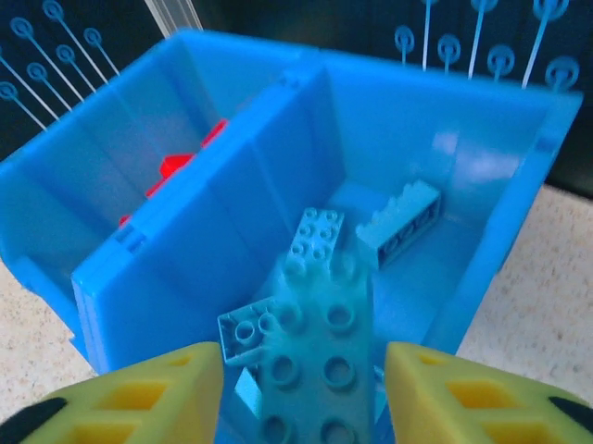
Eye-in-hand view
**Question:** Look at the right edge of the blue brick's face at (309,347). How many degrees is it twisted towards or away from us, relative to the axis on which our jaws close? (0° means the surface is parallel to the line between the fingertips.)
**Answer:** towards us by 9 degrees

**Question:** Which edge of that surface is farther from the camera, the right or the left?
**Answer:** the left edge

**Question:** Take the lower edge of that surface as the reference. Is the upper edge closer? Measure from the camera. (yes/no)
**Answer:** no

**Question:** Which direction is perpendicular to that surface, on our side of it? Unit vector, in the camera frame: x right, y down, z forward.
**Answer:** [-0.17, -0.55, -0.82]

